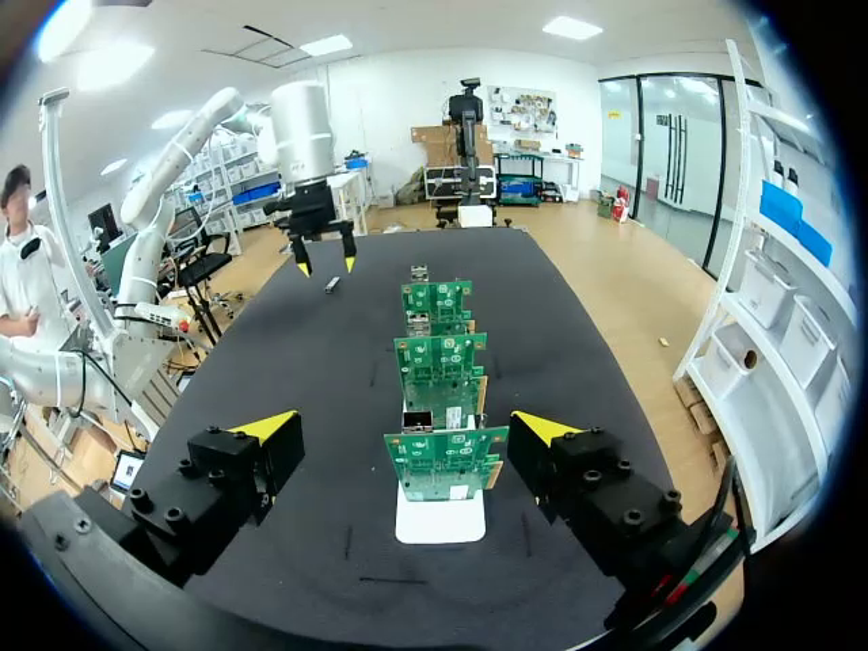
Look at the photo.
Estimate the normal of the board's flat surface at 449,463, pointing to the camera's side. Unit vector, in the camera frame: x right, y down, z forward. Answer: (0.03, 0.60, -0.80)
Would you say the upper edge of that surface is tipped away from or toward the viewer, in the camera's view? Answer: Toward the viewer.
